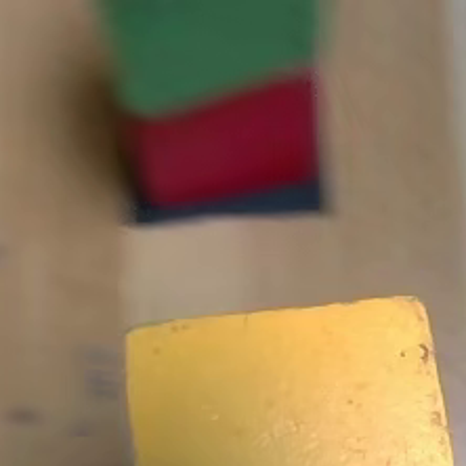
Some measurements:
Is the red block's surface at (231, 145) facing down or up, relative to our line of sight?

down

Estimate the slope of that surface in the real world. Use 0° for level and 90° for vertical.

87°

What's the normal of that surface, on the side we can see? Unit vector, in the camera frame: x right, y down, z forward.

(0.15, 0.83, -0.53)

